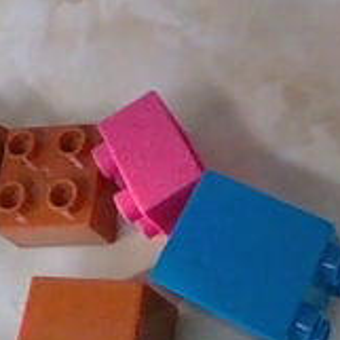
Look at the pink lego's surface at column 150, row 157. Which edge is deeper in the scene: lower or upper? The upper edge
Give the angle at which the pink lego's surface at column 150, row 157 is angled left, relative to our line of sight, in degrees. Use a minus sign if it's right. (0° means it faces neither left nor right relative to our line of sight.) 19
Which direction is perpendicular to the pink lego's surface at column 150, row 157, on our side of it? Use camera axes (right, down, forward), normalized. x=-0.29, y=-0.35, z=-0.89
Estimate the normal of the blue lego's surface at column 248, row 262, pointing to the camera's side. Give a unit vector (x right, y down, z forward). x=-0.29, y=-0.35, z=-0.89
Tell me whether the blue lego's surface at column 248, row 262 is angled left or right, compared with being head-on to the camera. Left
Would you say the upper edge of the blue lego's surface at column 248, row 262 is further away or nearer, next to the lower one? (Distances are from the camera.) Further away
